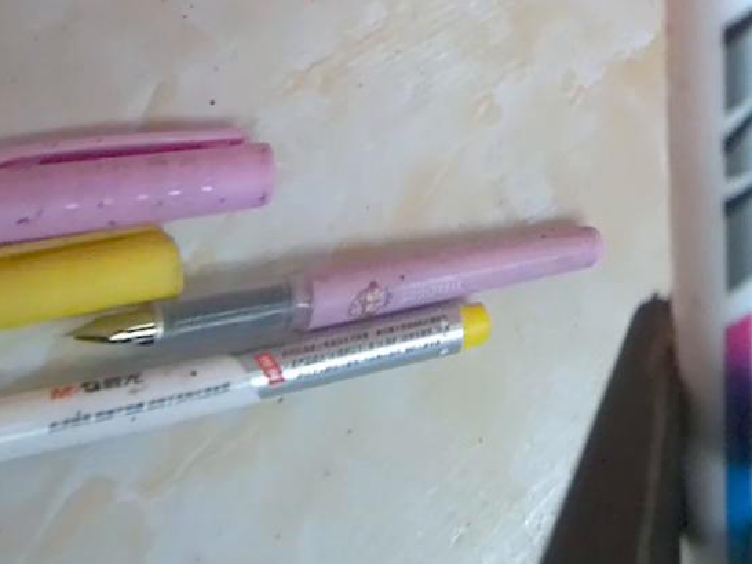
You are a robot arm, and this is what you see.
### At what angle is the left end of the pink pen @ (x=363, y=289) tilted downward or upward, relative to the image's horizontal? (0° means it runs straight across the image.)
Downward by 12 degrees

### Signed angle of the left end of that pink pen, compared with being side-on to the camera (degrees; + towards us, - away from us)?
22

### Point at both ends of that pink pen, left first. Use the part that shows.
(x=72, y=349) and (x=601, y=239)

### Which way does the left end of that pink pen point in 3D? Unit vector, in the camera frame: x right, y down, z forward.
(-0.92, 0.10, -0.37)

